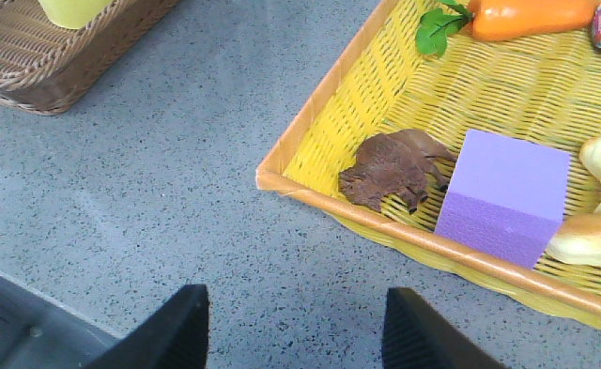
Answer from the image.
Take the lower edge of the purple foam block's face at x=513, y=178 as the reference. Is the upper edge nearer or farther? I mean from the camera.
Farther

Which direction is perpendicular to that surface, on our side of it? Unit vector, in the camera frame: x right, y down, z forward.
(-0.03, -0.67, -0.74)

